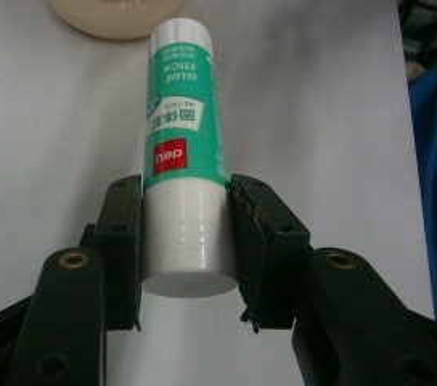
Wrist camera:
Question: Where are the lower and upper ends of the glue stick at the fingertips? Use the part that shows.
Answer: (185, 296) and (182, 18)

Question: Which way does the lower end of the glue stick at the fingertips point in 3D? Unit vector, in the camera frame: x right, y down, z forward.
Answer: x=0.05, y=0.89, z=-0.45

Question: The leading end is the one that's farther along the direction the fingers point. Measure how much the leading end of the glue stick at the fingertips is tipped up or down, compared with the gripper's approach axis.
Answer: up by 46°

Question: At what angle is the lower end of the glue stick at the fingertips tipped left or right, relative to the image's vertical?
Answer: right by 1°

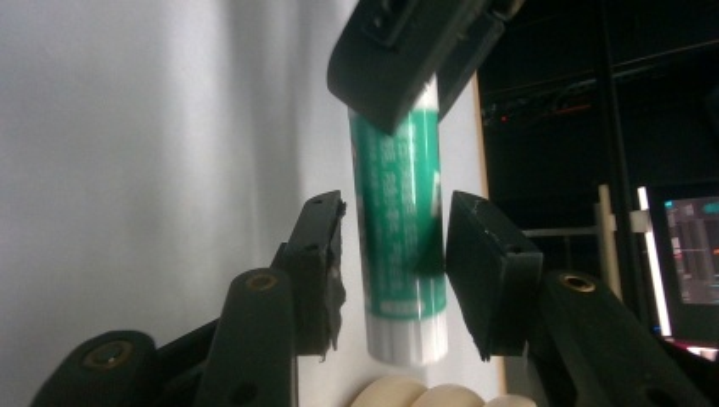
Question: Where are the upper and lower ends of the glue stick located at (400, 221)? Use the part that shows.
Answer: (397, 82) and (404, 365)

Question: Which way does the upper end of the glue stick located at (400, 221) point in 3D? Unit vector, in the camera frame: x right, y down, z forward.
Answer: x=-0.05, y=-0.97, z=-0.24

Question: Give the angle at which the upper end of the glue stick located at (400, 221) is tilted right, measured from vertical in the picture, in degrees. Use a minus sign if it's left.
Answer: -1

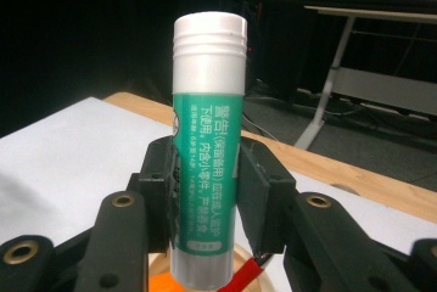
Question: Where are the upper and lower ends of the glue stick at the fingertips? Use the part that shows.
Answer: (211, 12) and (205, 290)

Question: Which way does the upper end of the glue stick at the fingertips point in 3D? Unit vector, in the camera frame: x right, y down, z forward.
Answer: x=0.03, y=-0.99, z=-0.13

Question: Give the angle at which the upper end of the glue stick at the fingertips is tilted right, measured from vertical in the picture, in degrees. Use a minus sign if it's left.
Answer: 1

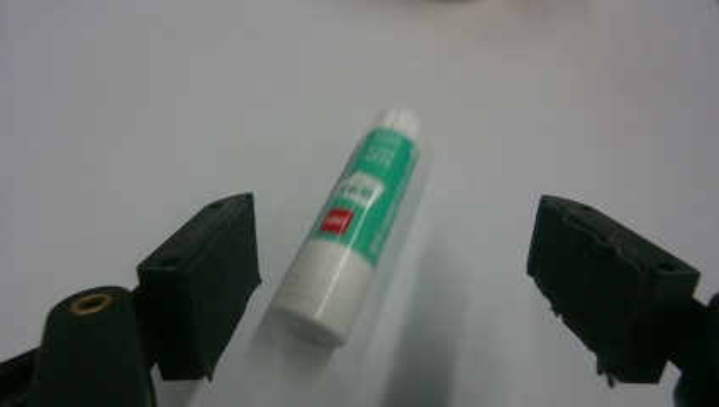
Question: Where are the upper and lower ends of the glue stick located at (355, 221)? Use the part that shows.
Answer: (404, 108) and (305, 338)

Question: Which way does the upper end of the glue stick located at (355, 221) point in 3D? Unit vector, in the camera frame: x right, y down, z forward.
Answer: x=0.34, y=-0.78, z=0.53

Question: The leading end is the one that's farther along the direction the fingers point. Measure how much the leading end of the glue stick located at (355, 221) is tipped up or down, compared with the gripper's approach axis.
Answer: up by 39°

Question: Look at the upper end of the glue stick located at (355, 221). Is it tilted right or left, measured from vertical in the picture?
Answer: right

